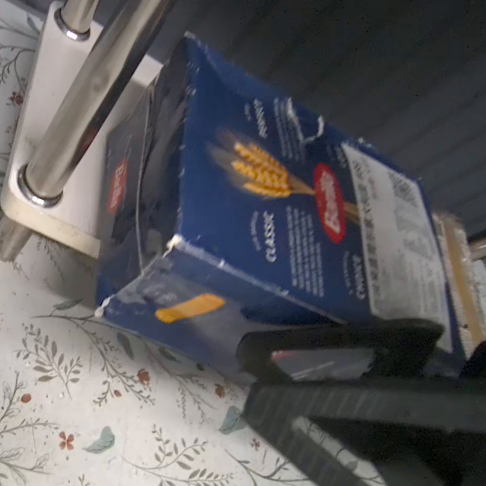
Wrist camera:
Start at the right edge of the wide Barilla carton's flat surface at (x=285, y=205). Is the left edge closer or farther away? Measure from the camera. Closer.
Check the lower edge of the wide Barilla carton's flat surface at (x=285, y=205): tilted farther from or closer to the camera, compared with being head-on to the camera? Closer.
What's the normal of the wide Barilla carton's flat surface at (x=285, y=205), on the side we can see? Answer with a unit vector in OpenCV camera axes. (0.70, -0.47, -0.54)
